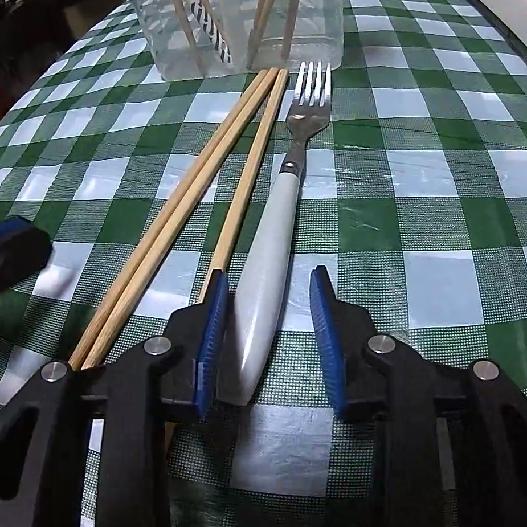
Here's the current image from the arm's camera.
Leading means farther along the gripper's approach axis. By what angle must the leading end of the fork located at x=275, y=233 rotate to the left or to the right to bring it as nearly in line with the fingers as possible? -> turn it left by 15 deg
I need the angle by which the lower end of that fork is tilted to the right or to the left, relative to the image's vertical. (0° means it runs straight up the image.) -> left by 15 deg
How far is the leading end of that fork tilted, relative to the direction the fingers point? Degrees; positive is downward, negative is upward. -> -34
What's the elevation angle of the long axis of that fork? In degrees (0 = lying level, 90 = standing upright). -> 3 deg
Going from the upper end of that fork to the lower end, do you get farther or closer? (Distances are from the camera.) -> closer
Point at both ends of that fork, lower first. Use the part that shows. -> x=229, y=402 and x=318, y=61
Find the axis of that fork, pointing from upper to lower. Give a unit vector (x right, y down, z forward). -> (-0.23, 0.84, -0.49)
